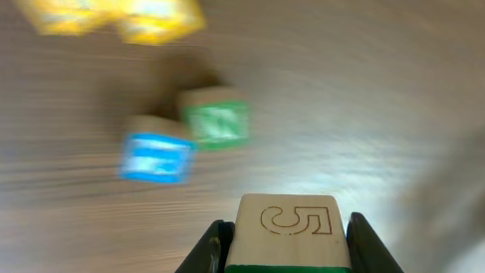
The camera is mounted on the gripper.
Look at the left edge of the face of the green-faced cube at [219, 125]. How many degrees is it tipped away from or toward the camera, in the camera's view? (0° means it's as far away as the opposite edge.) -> 11 deg toward the camera
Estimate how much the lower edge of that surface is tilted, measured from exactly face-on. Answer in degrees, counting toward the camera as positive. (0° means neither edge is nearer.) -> -22
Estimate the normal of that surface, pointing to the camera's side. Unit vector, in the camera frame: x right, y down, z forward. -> [0.25, 0.40, -0.88]
